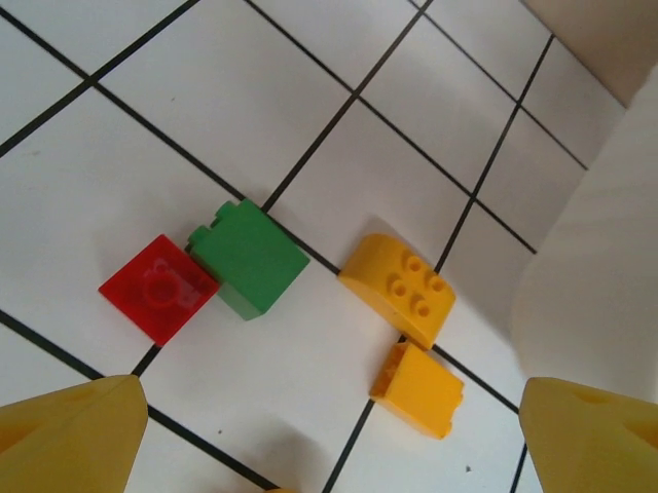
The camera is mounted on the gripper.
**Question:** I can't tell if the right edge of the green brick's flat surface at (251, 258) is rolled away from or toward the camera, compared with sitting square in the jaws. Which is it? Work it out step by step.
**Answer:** Normal (right, down, forward): (0.36, -0.24, -0.90)
Line between the fingertips: (1.00, 0.00, 0.00)
Result: Away from the camera.

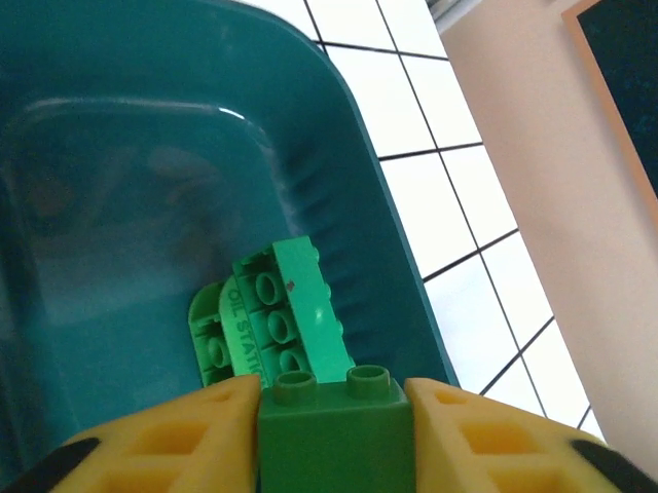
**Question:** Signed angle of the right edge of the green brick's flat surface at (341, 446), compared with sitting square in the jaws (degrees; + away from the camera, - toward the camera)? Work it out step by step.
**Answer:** Normal (right, down, forward): (0.10, -0.09, -0.99)
Line between the fingertips: (1.00, 0.00, 0.00)
Result: 6

